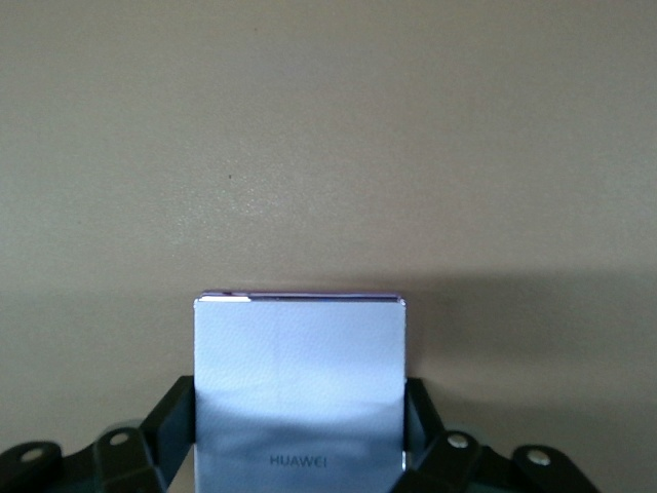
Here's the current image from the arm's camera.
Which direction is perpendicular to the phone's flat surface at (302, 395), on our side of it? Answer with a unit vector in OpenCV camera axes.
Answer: (-0.04, -0.03, -1.00)
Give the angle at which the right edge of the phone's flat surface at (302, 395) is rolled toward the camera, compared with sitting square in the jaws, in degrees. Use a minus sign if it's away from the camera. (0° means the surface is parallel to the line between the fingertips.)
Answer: 2
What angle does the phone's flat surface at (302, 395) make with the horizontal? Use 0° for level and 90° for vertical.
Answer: 4 degrees.
